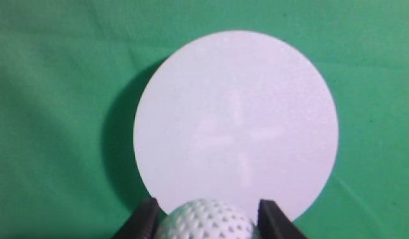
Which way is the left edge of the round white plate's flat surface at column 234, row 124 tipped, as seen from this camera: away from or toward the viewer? toward
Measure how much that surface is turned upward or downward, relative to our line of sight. 0 degrees
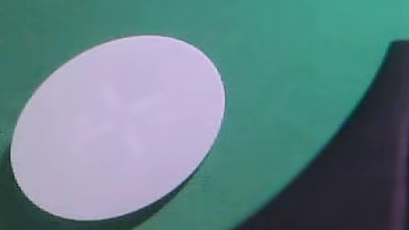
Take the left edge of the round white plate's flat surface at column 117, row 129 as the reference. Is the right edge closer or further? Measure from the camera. closer
